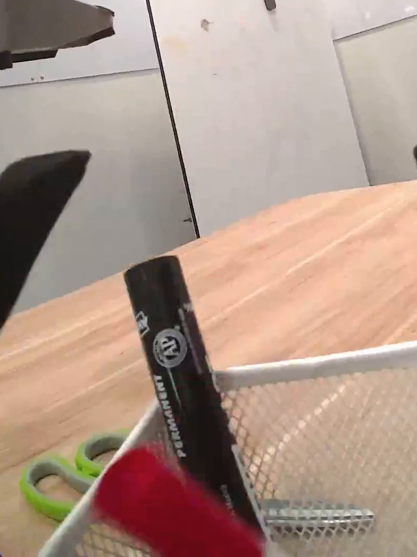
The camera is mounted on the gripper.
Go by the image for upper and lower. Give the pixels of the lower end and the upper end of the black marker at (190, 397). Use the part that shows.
(246, 540) and (146, 261)
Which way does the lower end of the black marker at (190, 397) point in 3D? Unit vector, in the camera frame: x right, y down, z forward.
[0.35, 0.91, -0.23]
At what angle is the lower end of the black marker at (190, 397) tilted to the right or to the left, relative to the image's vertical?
to the right by 20 degrees
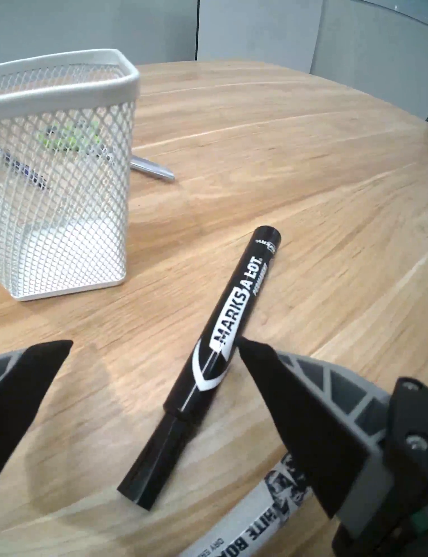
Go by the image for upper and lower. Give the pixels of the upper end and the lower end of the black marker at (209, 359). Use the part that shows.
(270, 226) and (134, 502)
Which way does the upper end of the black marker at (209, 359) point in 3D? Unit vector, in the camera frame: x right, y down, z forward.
[0.38, -0.69, 0.62]
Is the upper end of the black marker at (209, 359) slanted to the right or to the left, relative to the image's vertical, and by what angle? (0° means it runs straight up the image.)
to the right by 26 degrees
